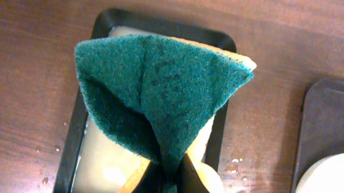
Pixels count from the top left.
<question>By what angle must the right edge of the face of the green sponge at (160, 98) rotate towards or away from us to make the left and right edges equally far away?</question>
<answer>turn it 5 deg away from us</answer>
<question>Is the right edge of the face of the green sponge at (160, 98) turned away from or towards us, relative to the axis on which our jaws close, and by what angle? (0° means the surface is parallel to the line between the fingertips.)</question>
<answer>2 deg towards</answer>
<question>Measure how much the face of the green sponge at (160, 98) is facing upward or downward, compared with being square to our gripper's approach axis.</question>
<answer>27 deg up</answer>
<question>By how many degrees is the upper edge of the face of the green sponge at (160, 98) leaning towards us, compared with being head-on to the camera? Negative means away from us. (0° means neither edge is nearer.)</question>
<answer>-1</answer>
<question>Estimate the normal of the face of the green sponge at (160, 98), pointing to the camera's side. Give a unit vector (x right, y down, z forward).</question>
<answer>[-0.03, -0.02, -1.00]</answer>
